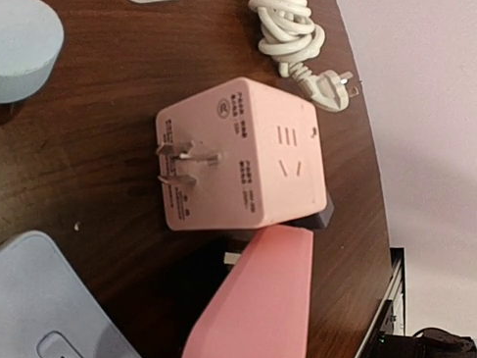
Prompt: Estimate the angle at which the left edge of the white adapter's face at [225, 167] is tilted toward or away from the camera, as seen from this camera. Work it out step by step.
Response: Normal (right, down, forward): x=-0.62, y=0.05, z=-0.78
Result: Away by 41 degrees.

